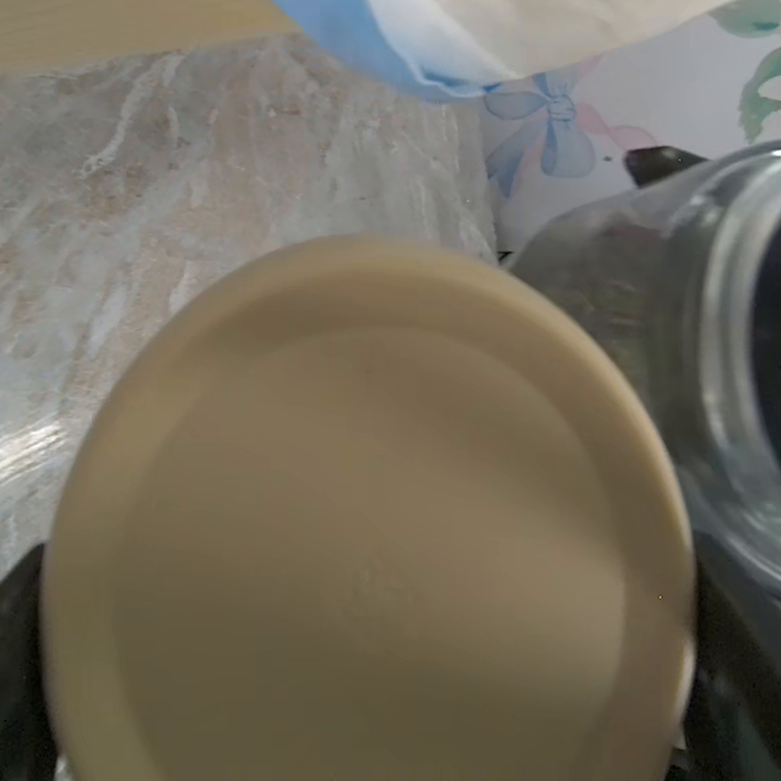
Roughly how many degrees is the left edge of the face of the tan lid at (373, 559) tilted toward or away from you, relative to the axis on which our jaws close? toward by 7 degrees
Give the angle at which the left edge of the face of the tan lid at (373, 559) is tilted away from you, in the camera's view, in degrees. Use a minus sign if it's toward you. -7
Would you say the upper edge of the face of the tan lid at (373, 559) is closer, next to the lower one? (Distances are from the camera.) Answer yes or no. yes
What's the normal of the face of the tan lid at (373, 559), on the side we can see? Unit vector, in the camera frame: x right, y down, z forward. [0.14, 0.17, -0.98]
